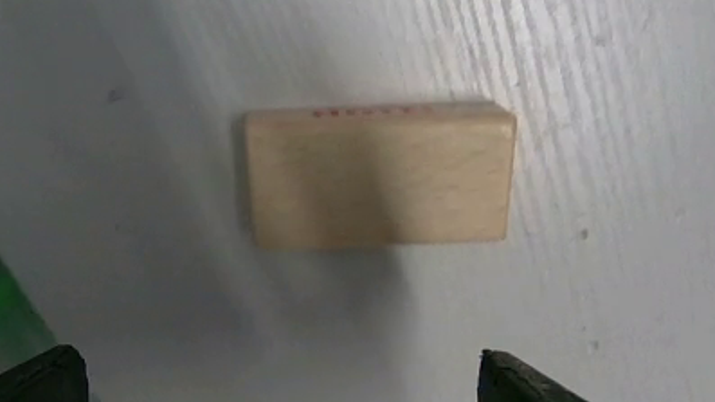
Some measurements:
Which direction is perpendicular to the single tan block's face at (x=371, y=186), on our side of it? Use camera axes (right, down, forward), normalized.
[0.08, 0.36, -0.93]
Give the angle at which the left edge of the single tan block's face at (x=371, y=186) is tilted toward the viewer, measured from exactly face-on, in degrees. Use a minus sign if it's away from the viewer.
6
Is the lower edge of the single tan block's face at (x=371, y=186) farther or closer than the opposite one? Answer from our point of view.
farther
